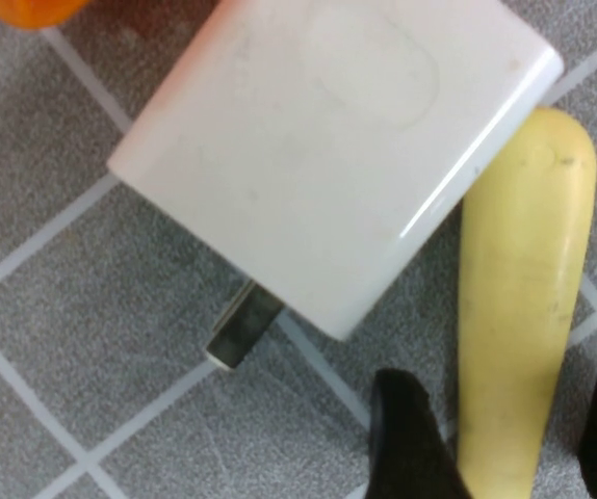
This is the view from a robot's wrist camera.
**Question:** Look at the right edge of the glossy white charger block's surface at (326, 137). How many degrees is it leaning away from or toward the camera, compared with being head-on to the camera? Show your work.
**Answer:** Normal (right, down, forward): [0.07, 0.10, -0.99]
Result: 6° away

